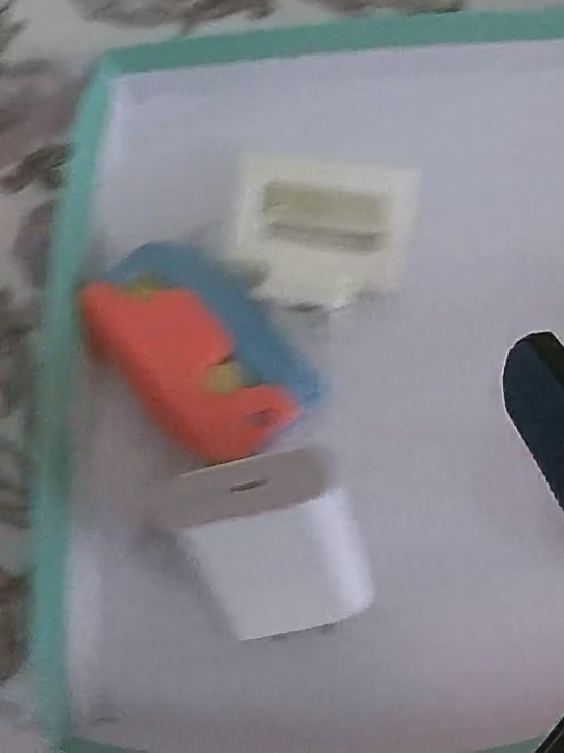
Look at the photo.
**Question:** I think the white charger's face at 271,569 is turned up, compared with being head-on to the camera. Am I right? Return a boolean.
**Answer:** false

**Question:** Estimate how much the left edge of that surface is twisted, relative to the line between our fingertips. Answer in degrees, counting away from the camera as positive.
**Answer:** -2

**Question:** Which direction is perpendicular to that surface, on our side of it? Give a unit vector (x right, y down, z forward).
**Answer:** x=0.09, y=0.31, z=-0.94

